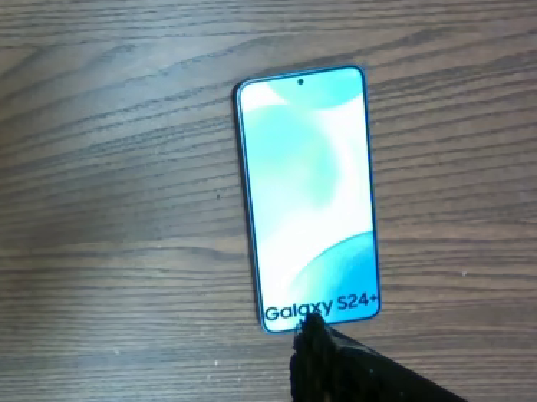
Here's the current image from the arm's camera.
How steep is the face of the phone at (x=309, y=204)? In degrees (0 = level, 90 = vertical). 1 deg.
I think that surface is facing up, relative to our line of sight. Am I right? No.
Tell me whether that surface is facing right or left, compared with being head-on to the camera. Right.
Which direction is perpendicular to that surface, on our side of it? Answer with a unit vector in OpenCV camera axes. x=0.37, y=0.19, z=-0.91
